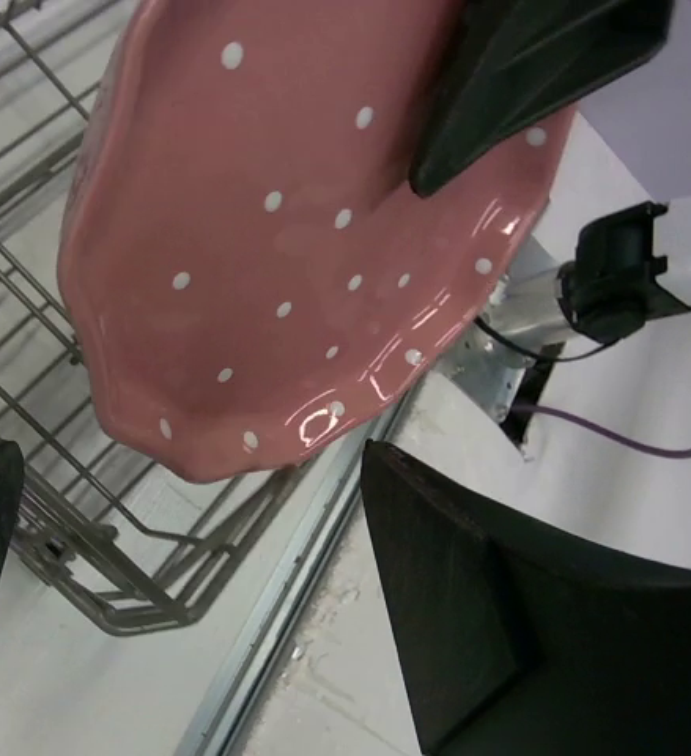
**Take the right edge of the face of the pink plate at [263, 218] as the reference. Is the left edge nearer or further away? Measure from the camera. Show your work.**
Normal (right, down, forward): (0.68, 0.56, -0.46)
Result: nearer

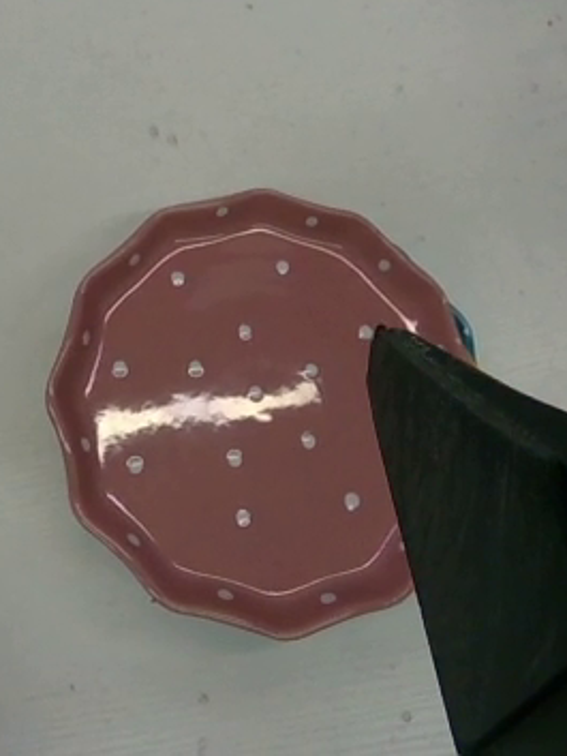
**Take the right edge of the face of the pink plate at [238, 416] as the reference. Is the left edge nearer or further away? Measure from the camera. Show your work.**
Normal (right, down, forward): (0.25, -0.18, -0.95)
Result: nearer

